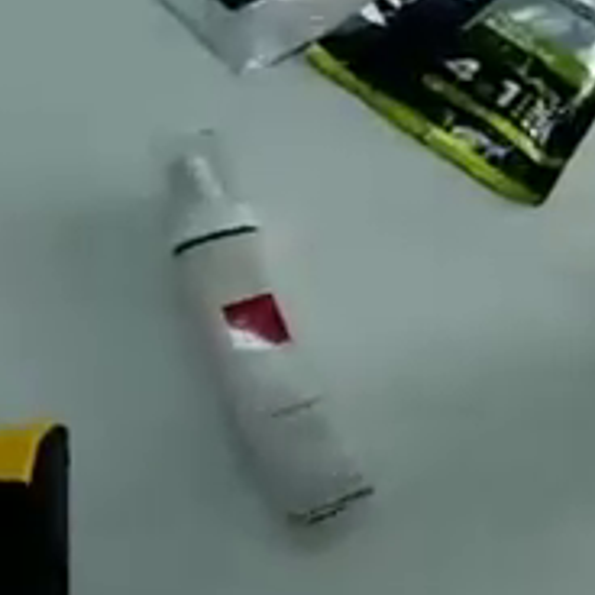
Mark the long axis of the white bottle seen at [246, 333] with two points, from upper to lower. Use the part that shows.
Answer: [180, 142] and [324, 518]
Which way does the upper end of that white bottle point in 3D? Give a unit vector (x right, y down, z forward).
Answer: x=-0.35, y=-0.86, z=0.36
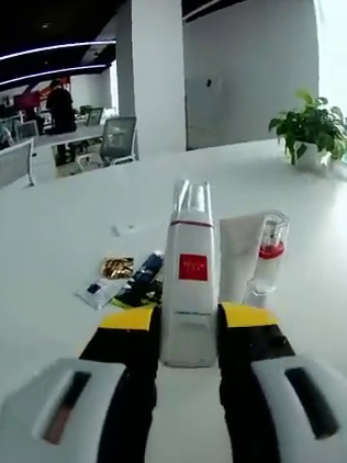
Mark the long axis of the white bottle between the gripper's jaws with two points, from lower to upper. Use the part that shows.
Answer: [185, 367] and [194, 180]
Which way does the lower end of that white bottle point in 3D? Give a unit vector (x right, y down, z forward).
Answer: x=-0.09, y=0.81, z=-0.58
